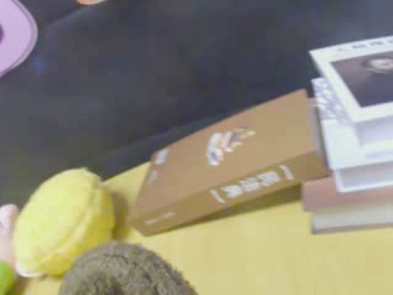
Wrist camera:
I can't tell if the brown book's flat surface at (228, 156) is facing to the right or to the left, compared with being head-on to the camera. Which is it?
left

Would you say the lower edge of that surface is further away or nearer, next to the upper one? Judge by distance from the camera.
nearer

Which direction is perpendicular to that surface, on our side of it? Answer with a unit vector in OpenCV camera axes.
(-0.57, -0.71, -0.41)

